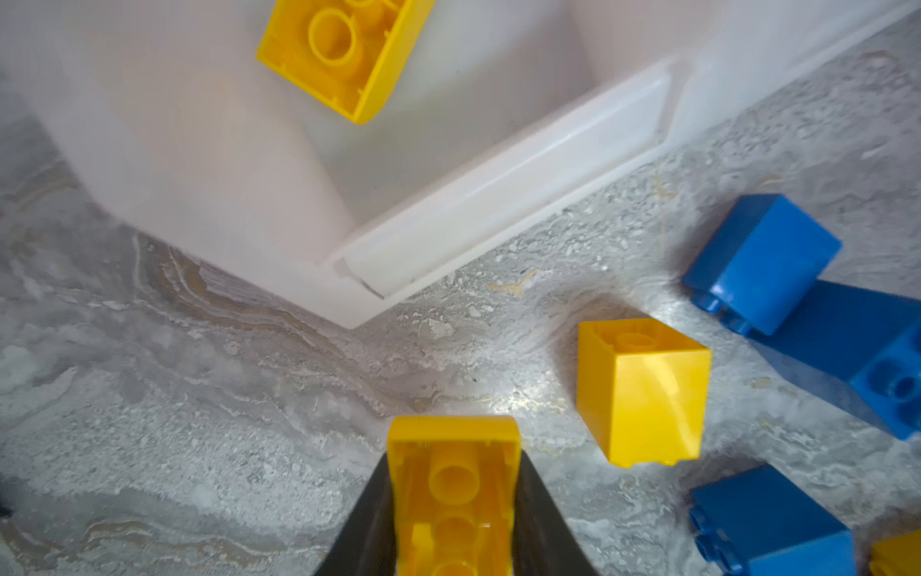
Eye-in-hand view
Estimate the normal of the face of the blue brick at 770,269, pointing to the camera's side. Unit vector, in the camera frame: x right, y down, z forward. [0.02, 0.23, -0.97]
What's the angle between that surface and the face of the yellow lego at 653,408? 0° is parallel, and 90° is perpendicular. 1 degree
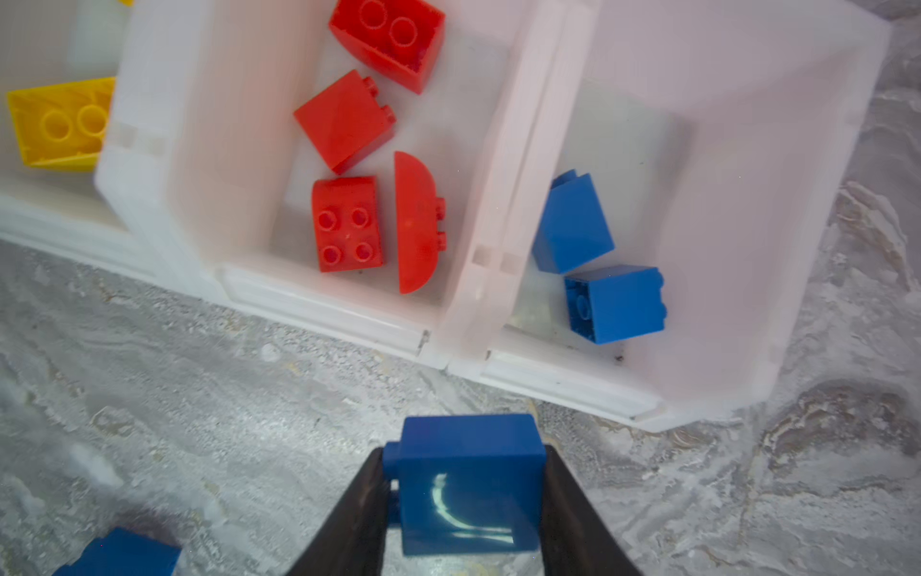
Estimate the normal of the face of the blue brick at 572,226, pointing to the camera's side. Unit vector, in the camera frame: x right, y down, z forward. [0.08, 0.10, -0.99]
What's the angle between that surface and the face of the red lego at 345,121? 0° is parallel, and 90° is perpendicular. 1 degree
